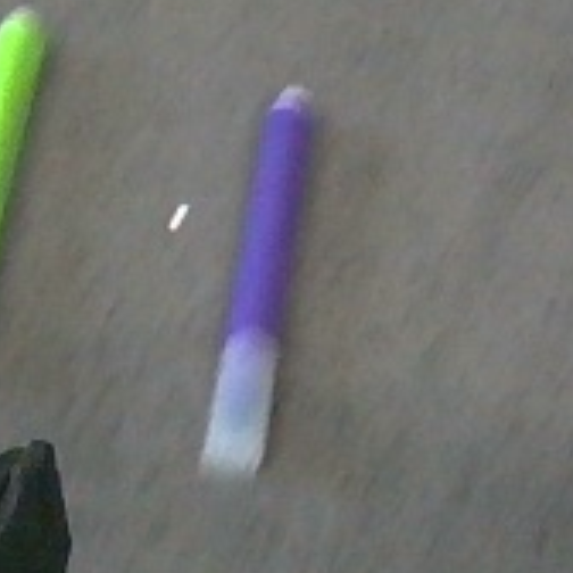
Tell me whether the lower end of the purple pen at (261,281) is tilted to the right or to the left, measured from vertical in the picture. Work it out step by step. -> Ends: lower (228,477); upper (294,88)
Result: Left.
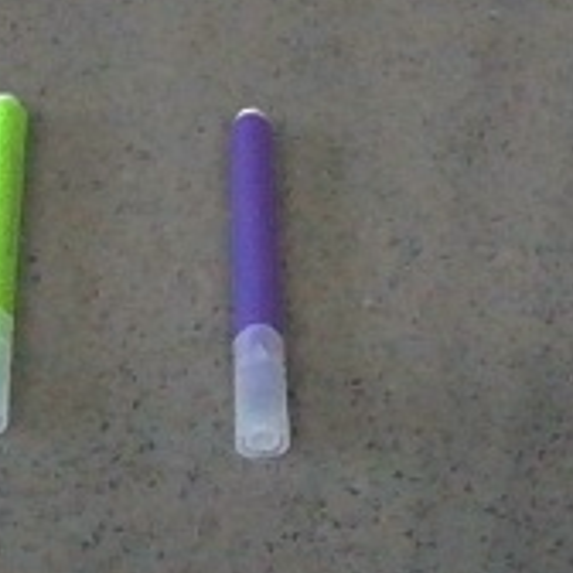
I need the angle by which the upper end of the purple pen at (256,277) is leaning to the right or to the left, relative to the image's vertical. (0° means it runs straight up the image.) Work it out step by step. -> Ends: upper (249,110); lower (263,456)
Result: 2 deg left.
